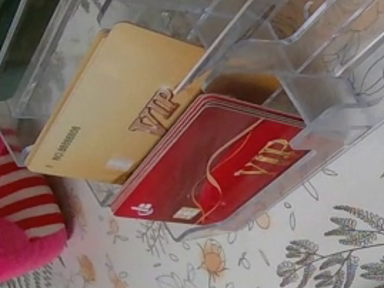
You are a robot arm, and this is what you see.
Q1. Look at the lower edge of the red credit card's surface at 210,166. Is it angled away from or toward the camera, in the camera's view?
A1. away from the camera

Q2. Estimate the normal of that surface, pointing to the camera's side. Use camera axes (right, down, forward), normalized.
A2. [0.06, 0.80, -0.60]

